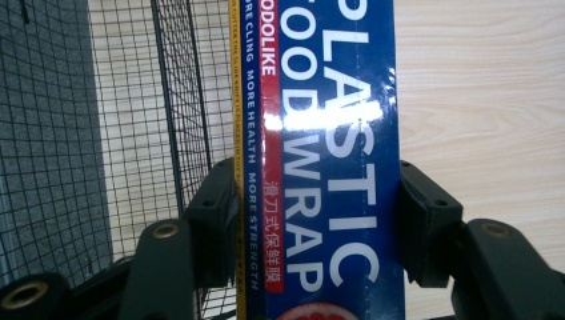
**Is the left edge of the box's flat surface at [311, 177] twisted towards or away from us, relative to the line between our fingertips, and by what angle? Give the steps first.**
Normal (right, down, forward): (0.14, -0.08, -0.99)
Line between the fingertips: (1.00, 0.00, 0.00)
Result: Towards by 8 degrees.

